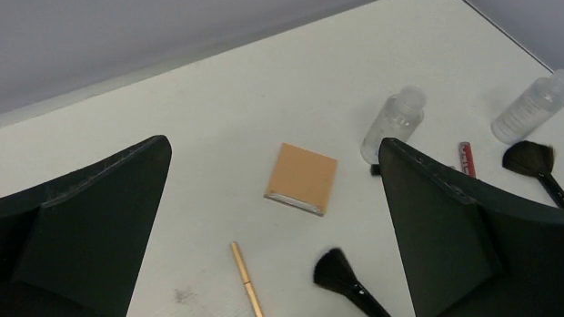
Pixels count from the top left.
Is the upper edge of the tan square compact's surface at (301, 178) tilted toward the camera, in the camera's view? no
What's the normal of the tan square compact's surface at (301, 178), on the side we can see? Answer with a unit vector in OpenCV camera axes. x=0.13, y=-0.45, z=-0.89
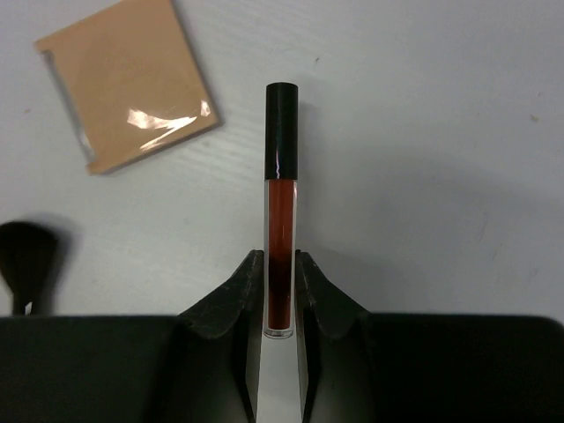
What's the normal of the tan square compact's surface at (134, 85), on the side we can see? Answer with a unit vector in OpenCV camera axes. x=-0.03, y=0.11, z=-0.99
